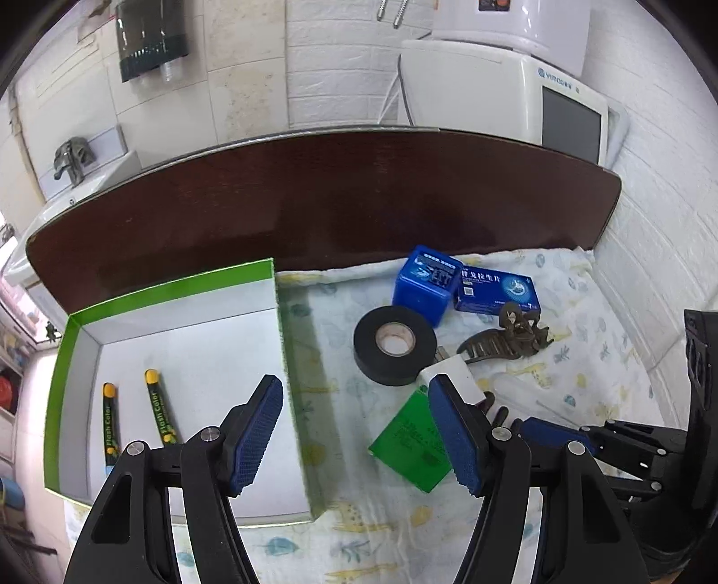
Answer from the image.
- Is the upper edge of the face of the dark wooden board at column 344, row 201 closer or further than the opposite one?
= closer
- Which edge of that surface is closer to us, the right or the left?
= the left edge
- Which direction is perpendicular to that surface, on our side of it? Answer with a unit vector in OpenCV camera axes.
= x=0.20, y=0.73, z=-0.65
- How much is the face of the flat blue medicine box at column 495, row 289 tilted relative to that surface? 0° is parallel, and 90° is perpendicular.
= 86 deg
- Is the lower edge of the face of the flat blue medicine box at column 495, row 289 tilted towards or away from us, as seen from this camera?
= towards us
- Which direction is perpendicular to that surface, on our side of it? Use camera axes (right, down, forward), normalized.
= x=0.02, y=-0.62, z=-0.78
